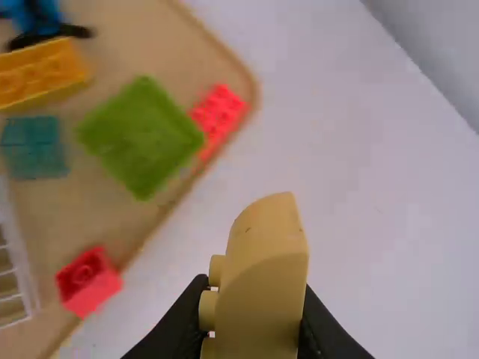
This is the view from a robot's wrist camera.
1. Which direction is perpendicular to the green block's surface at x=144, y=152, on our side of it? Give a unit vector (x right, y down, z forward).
x=0.26, y=-0.02, z=-0.96
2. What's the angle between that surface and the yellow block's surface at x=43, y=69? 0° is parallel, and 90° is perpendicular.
5 degrees
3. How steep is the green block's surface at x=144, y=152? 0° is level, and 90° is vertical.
6 degrees
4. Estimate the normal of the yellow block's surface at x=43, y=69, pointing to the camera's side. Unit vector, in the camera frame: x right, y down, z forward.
x=0.34, y=-0.06, z=-0.94
